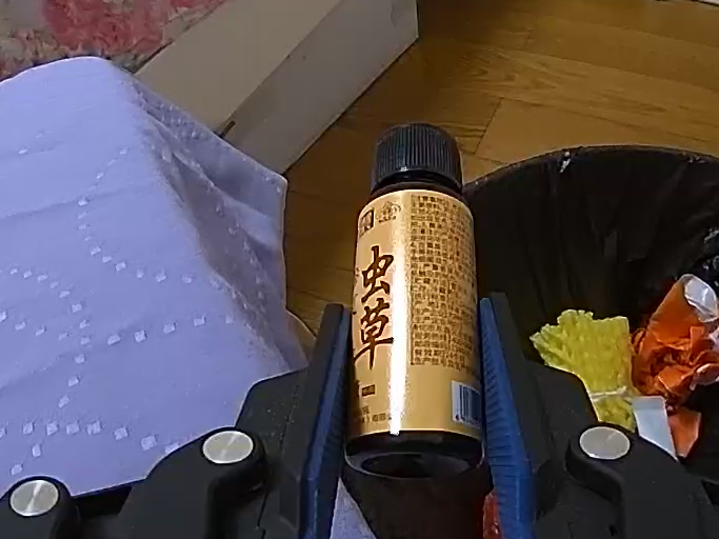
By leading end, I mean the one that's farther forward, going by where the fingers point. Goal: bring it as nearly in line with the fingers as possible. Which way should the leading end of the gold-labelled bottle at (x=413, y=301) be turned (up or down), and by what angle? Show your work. Ends: upper (x=412, y=124); lower (x=414, y=476)
Axis, lower to upper (right, down, forward): x=0.05, y=-0.84, z=0.53
Fingers: x=0.07, y=-0.42, z=0.91
Result: Turn it down by 33°
